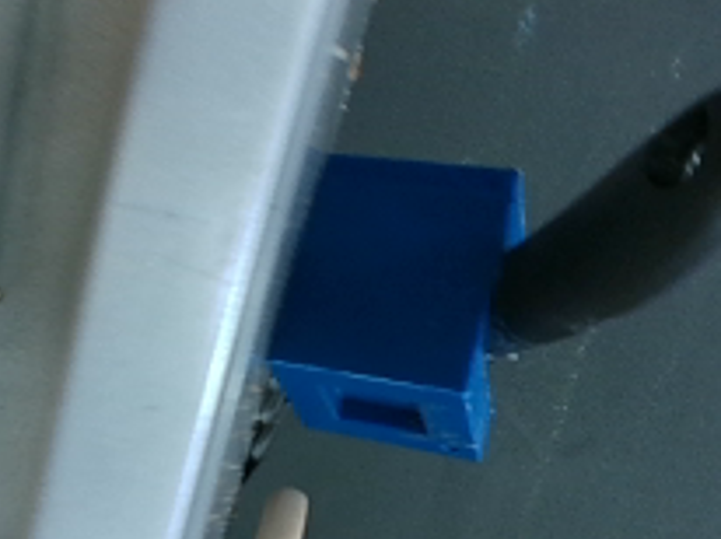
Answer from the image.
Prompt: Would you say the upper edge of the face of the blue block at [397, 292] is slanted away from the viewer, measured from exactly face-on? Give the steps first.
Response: Normal (right, down, forward): (-0.15, -0.45, -0.88)
Result: yes

